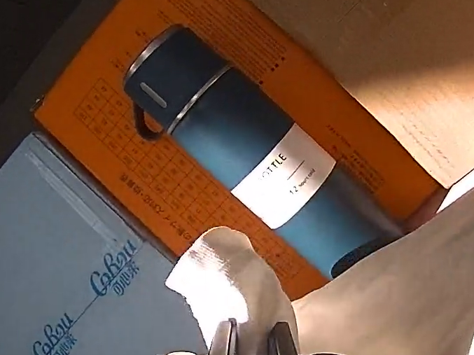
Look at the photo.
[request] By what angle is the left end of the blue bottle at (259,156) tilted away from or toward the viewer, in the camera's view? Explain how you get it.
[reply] Ends: left (140,52); right (376,261)
Axis, right to left (right, down, forward): [-0.75, -0.66, -0.03]
Result: 2 degrees toward.
